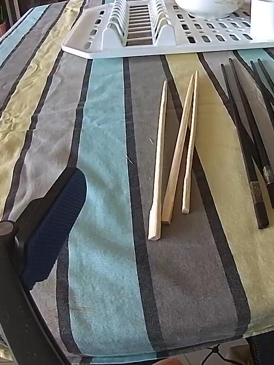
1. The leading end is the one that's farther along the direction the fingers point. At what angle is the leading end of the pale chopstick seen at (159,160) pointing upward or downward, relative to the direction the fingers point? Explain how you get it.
Ends: upper (165,80); lower (154,240)
Axis, lower to upper (right, down, forward): [0.11, -0.76, 0.64]
Fingers: [0.15, -0.55, 0.82]
Result: 16 degrees up.
